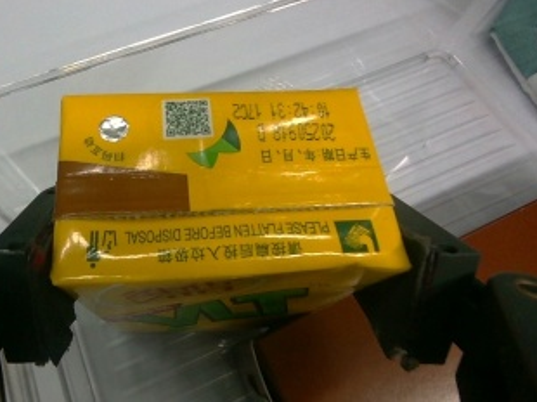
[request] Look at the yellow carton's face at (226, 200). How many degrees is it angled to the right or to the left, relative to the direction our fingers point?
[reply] 1° right
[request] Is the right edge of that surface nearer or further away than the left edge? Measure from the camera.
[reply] further away
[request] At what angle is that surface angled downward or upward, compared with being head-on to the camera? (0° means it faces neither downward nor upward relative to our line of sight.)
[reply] 21° up
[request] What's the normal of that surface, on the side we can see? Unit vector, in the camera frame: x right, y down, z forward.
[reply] (0.23, -0.35, -0.91)
